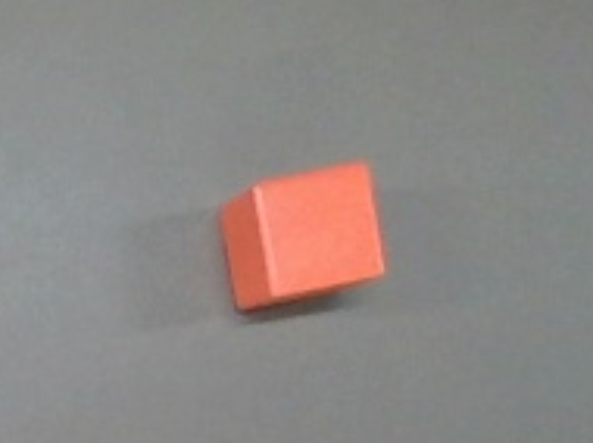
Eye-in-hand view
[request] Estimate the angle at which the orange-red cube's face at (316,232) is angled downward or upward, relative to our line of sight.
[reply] 9° upward
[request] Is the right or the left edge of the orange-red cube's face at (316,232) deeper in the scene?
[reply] the right edge
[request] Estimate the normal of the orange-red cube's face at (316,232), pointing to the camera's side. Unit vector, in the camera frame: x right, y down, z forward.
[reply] (0.32, -0.16, -0.93)
